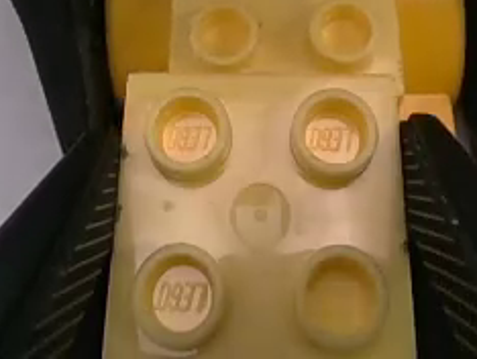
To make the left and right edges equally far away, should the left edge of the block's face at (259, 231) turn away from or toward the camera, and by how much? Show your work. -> Normal (right, down, forward): x=-0.05, y=-0.11, z=-0.99
Result: turn it toward the camera by 1°
